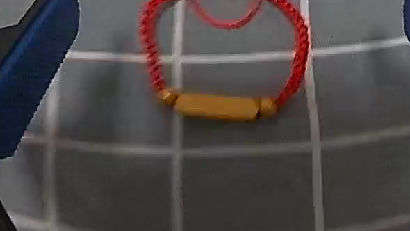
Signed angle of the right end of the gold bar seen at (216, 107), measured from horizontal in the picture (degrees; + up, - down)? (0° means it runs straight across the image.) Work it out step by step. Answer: Ends: right (259, 111); left (173, 101)
Result: -6
